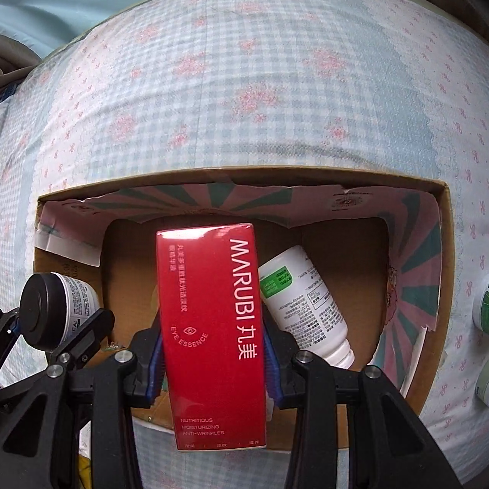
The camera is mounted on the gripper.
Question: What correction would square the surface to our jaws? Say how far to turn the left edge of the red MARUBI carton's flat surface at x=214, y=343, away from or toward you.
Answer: turn it 2° toward me

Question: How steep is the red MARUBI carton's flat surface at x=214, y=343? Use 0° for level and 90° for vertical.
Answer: 20°

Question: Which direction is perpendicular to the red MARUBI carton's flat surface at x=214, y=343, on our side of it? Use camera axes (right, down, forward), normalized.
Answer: x=0.10, y=-0.22, z=-0.97

